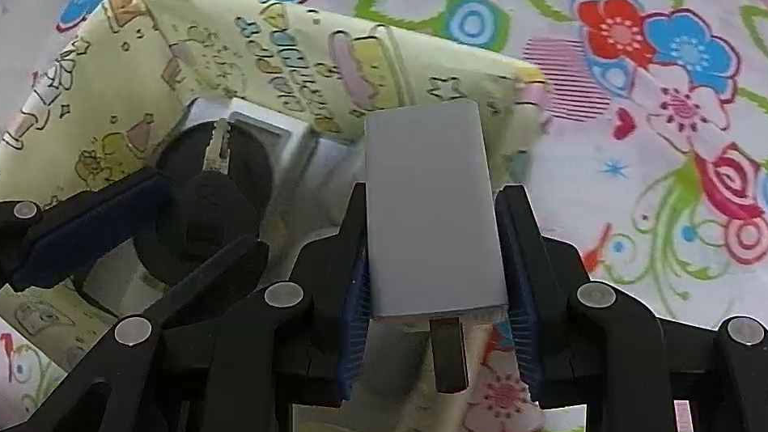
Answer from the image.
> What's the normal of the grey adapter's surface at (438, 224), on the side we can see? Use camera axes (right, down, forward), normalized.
(-0.18, -0.31, -0.93)
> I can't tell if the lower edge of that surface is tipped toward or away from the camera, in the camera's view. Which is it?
toward
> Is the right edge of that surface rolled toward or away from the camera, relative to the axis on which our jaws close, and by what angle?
5° toward
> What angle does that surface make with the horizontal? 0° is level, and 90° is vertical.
5°
